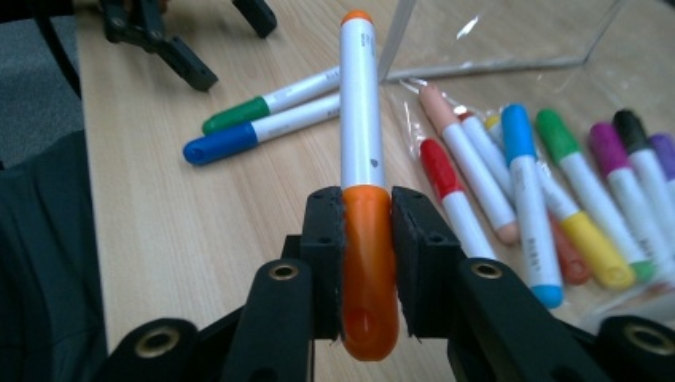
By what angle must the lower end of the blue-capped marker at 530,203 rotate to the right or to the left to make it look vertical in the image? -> turn it to the left by 10 degrees
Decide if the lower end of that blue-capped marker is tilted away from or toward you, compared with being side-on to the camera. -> toward me
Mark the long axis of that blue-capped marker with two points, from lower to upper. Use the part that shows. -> 549,307 and 512,105
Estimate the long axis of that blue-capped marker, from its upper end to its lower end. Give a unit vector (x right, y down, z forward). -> x=-0.14, y=0.83, z=-0.53
